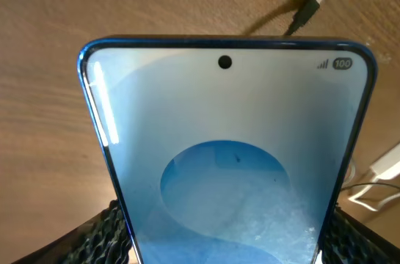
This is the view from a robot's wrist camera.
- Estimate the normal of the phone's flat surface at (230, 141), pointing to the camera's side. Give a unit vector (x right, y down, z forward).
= x=-0.14, y=0.47, z=-0.87
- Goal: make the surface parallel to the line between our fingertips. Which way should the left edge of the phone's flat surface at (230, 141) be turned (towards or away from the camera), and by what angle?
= turn it towards the camera by 1 deg
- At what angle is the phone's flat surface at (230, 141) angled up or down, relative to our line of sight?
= down by 30 deg
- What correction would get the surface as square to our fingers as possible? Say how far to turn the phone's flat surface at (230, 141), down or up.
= turn it up by 2 deg
